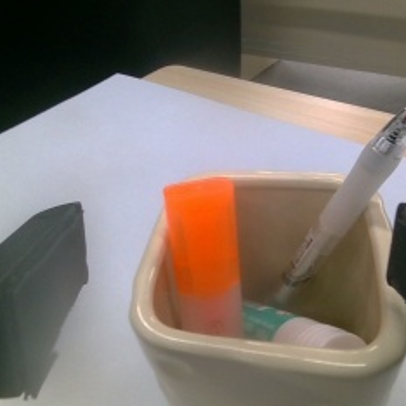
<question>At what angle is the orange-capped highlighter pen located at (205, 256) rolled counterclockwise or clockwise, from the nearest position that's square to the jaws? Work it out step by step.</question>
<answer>Ends: upper (197, 179); lower (213, 338)
Axis, lower to upper (right, down, forward): (-0.10, -0.95, -0.28)
Fingers: (-0.01, -0.32, 0.95)
Result: CCW by 6 deg</answer>
